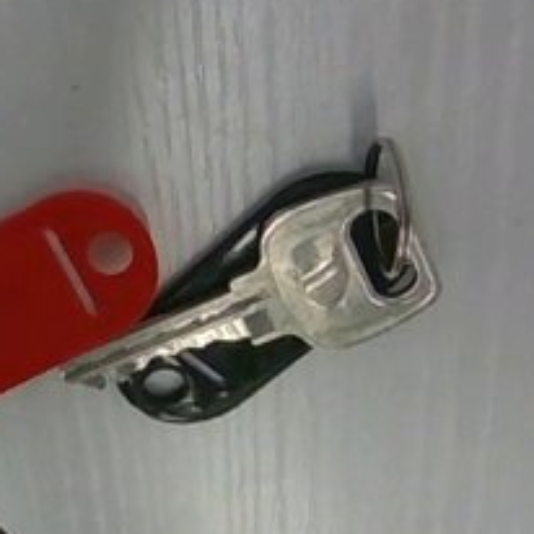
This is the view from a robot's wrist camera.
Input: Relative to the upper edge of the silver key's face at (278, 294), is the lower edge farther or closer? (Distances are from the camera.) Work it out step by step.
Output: Normal (right, down, forward): [0.11, 0.46, -0.88]
Result: Farther
